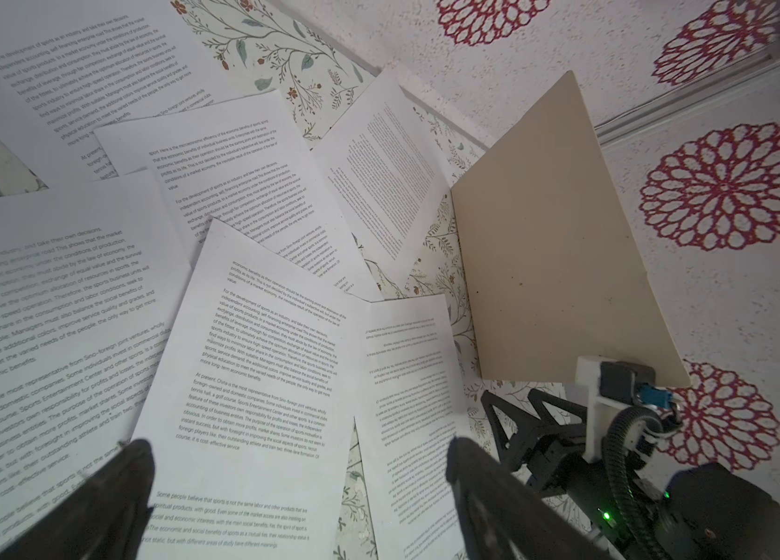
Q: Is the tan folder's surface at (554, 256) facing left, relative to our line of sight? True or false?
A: true
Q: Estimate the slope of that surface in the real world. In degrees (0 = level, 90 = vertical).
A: 69 deg
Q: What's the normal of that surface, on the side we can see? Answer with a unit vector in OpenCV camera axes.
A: [-0.89, -0.03, -0.45]
